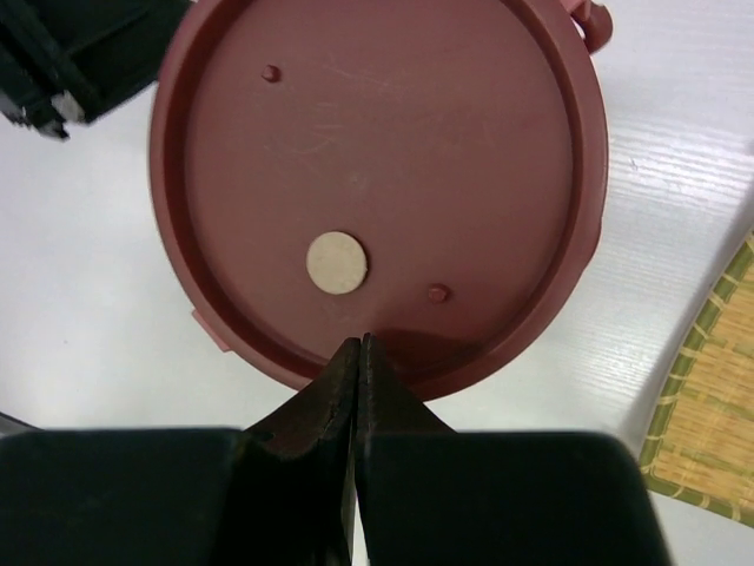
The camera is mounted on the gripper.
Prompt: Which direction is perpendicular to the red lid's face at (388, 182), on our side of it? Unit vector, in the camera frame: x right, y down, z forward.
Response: [-0.31, 0.20, -0.93]

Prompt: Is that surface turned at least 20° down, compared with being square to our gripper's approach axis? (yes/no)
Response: no

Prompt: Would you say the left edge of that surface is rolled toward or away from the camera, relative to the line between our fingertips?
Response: away from the camera

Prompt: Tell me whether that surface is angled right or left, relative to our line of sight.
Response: left

